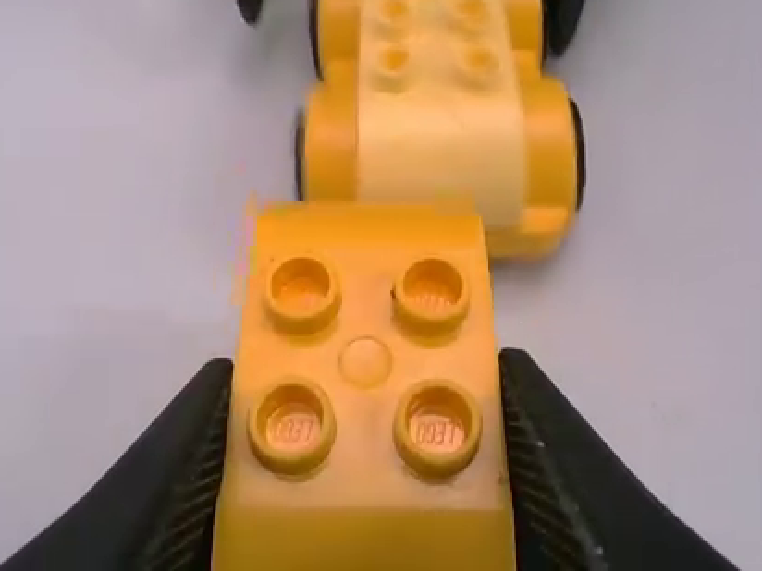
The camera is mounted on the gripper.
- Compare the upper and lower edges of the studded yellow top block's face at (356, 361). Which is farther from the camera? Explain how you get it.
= Normal (right, down, forward): x=0.02, y=-0.48, z=-0.88
Result: The upper edge.
